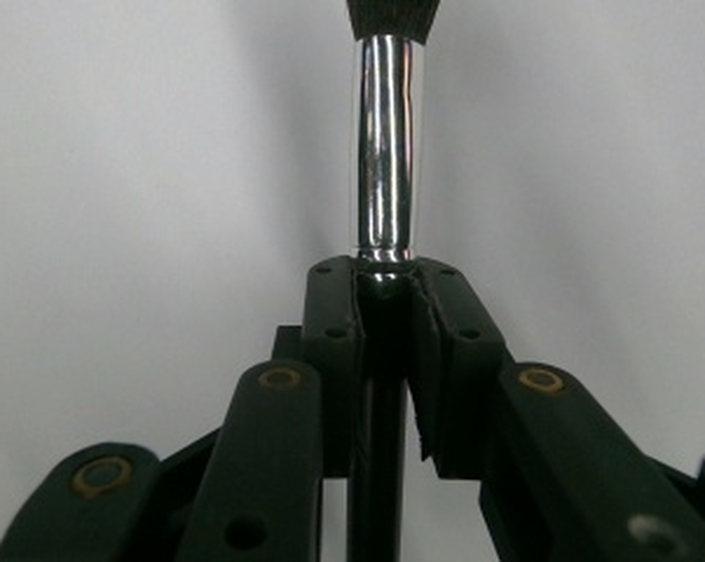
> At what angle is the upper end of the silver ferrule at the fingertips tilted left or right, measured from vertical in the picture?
Right by 2°
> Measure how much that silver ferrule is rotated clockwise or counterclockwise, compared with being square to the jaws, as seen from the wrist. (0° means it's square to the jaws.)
Clockwise by 1°
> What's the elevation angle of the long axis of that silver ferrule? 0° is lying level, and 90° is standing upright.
10°
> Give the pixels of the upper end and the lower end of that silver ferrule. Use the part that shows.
(x=390, y=36) and (x=382, y=279)
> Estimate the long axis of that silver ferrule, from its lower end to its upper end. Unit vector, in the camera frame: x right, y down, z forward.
[0.02, -0.98, -0.22]
